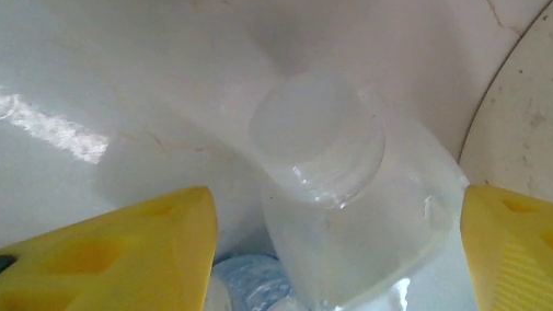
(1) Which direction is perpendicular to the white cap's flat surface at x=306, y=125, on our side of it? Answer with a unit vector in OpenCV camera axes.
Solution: (0.34, 0.66, -0.67)
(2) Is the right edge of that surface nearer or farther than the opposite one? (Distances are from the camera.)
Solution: Farther
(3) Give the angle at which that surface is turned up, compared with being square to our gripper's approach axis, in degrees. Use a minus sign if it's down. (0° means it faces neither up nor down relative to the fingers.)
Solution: -7
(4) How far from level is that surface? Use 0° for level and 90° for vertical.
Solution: 2 deg
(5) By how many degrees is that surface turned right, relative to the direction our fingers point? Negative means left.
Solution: 26
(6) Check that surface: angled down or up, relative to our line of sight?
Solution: Down
